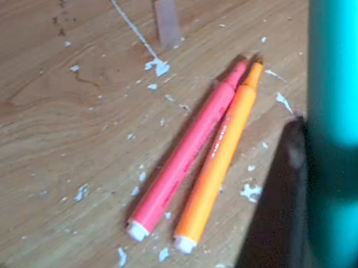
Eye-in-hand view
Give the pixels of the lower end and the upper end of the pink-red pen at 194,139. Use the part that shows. 132,237 and 245,59
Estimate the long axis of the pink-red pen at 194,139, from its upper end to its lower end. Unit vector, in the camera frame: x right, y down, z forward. (-0.57, 0.79, -0.21)
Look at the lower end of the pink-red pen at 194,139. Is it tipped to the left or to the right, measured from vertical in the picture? left
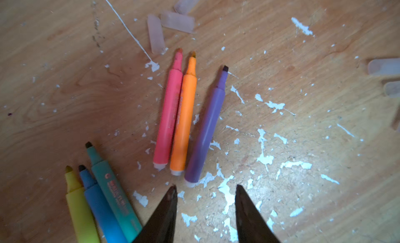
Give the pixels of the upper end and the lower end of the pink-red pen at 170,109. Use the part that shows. 180,48 and 159,169
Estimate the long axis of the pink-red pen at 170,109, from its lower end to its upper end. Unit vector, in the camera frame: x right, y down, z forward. (0.16, -0.99, 0.01)
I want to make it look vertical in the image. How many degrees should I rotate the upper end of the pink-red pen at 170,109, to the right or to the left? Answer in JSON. {"turn": "left", "degrees": 10}
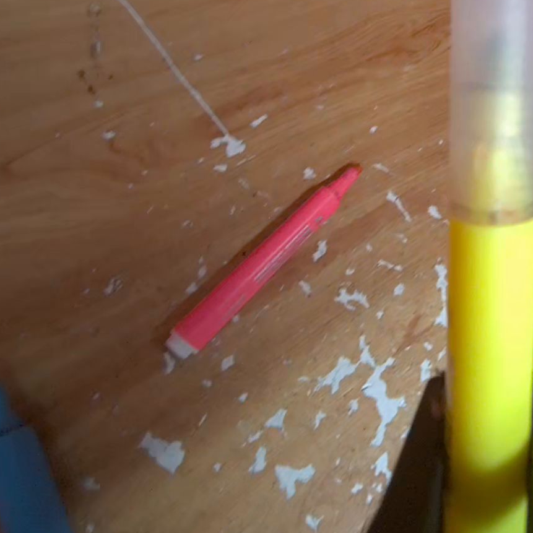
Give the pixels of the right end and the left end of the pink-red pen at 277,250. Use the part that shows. 359,167 and 172,353
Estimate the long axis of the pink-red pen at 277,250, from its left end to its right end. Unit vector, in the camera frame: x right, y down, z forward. (0.70, -0.71, 0.11)
